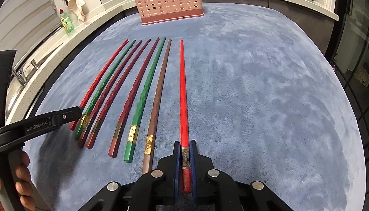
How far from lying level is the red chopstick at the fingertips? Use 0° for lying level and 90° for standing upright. 2 degrees
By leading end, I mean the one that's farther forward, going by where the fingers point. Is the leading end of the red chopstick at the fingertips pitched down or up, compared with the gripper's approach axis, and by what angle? 37 degrees up
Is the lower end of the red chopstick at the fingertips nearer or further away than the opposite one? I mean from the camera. nearer
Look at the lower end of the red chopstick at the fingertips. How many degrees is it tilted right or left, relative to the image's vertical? 2 degrees right
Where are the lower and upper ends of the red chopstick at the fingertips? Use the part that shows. <186, 193> and <181, 40>
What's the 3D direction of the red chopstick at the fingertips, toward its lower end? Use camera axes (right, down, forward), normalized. x=0.03, y=0.77, z=-0.64
